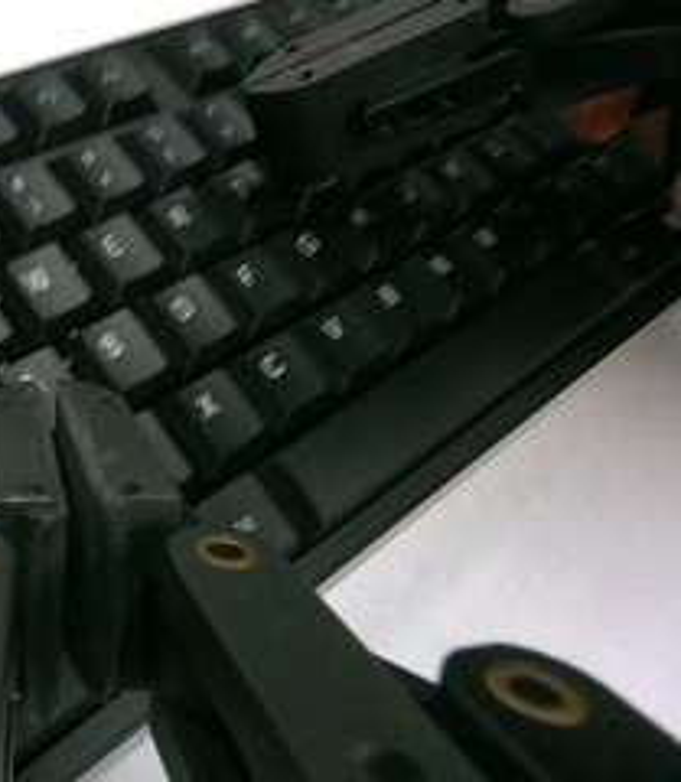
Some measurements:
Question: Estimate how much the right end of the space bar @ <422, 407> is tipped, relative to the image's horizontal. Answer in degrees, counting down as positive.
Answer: -35

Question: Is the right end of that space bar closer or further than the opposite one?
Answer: Further.

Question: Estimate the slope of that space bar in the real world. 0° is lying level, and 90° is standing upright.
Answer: 0°.

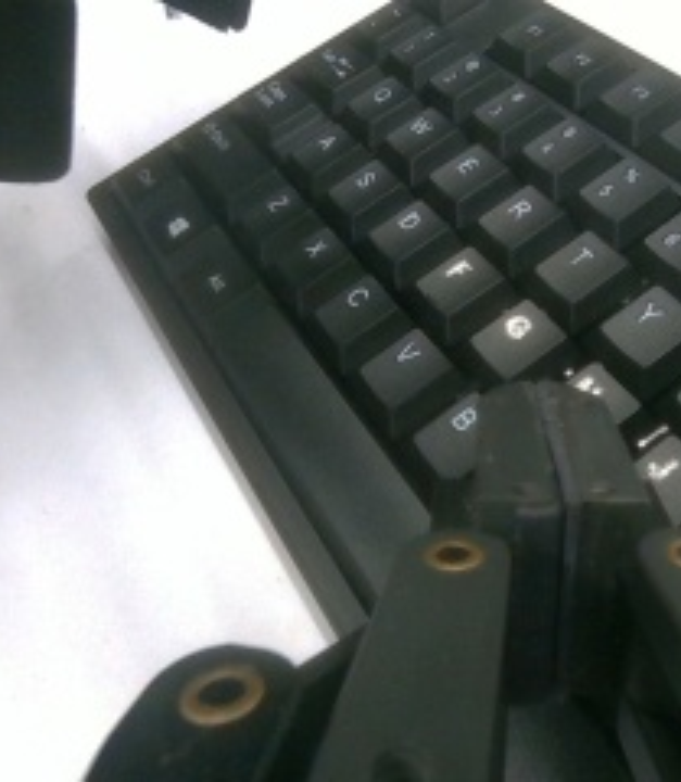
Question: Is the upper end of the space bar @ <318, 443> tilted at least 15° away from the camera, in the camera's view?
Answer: Yes.

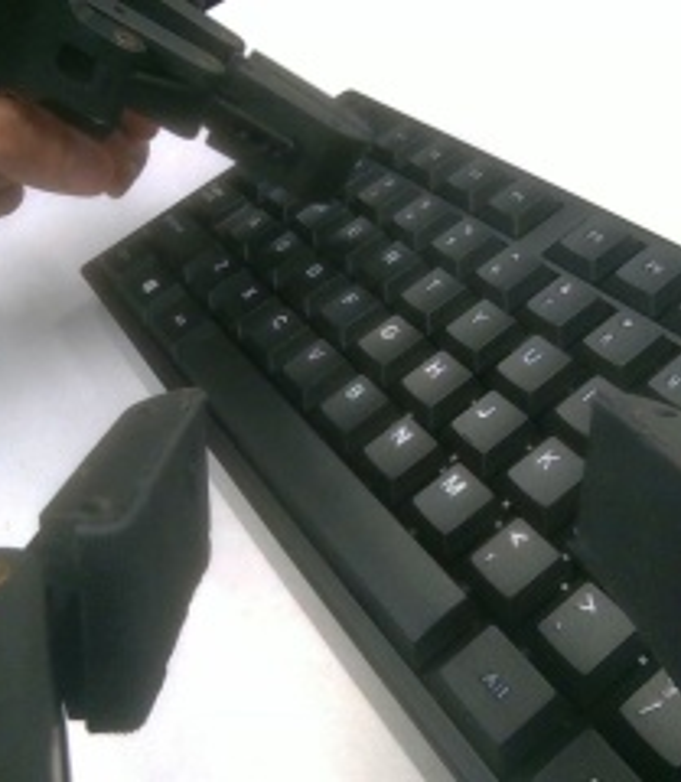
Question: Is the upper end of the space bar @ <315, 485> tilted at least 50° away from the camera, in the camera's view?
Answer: No.

